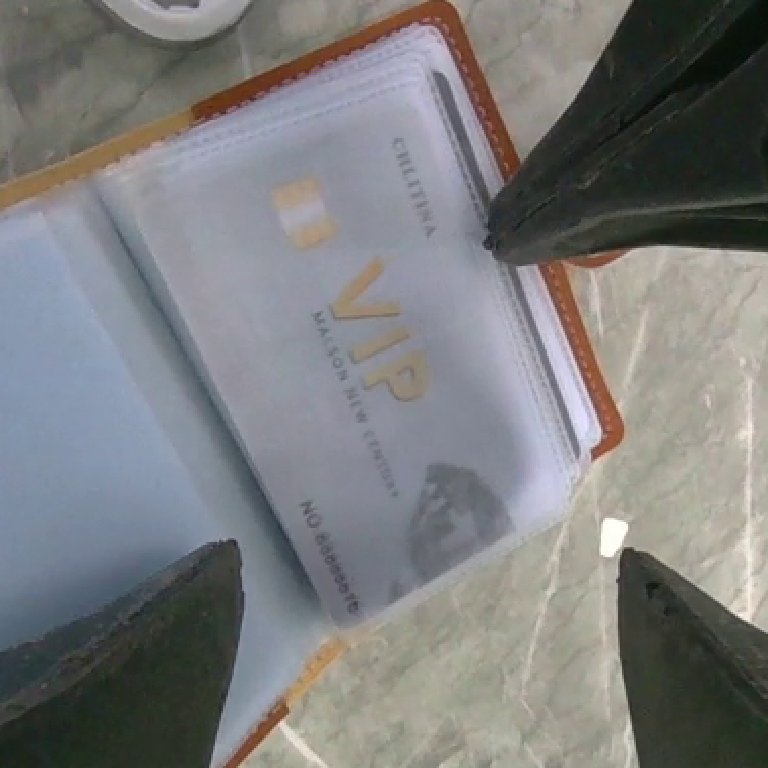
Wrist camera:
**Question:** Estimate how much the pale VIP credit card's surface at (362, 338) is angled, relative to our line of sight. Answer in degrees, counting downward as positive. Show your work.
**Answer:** Normal (right, down, forward): x=0.37, y=0.09, z=-0.92
Result: 2

